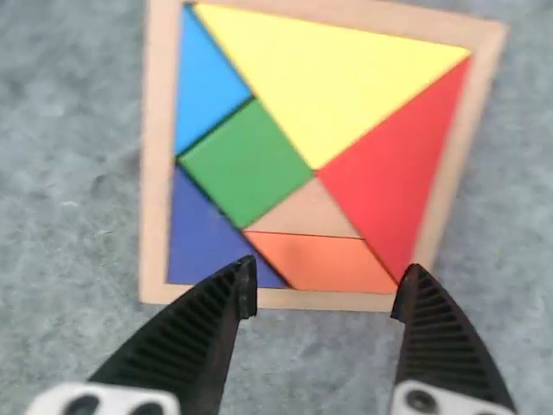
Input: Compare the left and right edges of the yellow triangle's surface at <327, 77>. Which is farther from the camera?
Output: The right edge.
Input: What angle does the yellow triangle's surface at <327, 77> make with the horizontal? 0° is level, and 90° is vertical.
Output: 1°.
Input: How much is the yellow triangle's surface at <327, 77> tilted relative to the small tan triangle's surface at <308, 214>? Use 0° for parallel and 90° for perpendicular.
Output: 2°.
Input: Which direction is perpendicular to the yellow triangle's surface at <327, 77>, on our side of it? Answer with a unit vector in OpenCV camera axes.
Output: (0.18, 0.34, -0.92)
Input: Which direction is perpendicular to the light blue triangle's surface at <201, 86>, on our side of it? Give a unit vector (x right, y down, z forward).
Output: (0.16, 0.34, -0.93)
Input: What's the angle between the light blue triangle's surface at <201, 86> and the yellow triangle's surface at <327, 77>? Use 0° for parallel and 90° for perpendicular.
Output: 1°.
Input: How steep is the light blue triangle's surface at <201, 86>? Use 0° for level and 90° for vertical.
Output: 2°.
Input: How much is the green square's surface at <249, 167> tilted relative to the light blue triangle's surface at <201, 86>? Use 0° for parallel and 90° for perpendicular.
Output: 2°.
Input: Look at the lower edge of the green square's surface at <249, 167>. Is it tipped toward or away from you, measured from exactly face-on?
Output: Away from me.
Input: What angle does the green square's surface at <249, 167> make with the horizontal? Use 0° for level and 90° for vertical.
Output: 1°.
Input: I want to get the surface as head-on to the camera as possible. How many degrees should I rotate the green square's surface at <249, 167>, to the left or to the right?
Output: Turn it 6° to the left.
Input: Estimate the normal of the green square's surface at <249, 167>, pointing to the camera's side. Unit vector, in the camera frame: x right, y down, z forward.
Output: (0.17, 0.36, -0.92)
